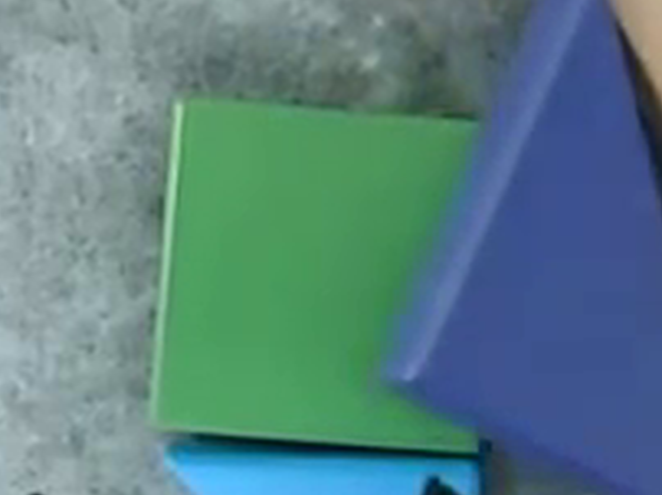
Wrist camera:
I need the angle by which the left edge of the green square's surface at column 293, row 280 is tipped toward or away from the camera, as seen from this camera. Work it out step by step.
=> Normal (right, down, forward): (0.14, -0.13, -0.98)
Result: 7° toward
